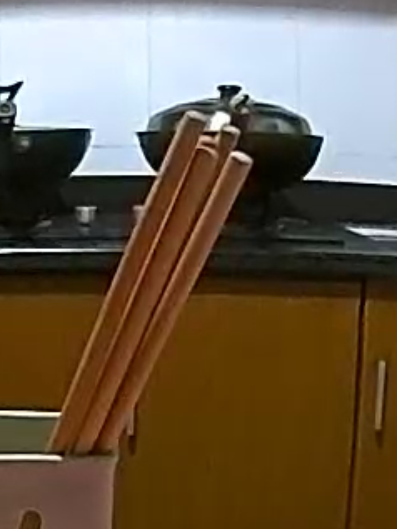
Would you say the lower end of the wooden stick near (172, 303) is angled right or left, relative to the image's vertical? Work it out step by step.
Ends: lower (101, 454); upper (242, 152)
Result: Left

